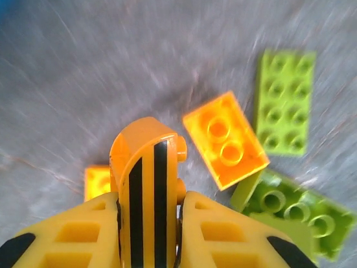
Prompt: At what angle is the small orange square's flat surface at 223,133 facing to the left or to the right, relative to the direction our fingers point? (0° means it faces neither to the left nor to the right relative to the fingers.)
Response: Left by 2°

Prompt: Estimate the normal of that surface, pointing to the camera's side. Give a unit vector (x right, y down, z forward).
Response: [0.07, 0.13, -0.99]

